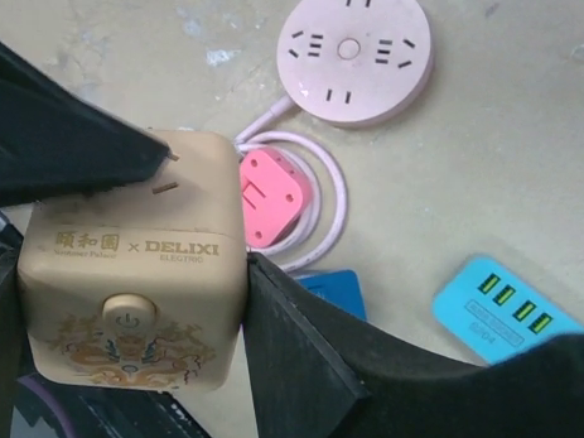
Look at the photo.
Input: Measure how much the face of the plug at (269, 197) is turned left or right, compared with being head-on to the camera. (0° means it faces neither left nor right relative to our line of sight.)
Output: Left by 31°.
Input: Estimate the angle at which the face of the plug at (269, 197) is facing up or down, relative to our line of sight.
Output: Down by 11°.
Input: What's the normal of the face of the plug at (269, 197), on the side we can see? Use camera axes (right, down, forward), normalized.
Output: (-0.47, 0.20, -0.86)
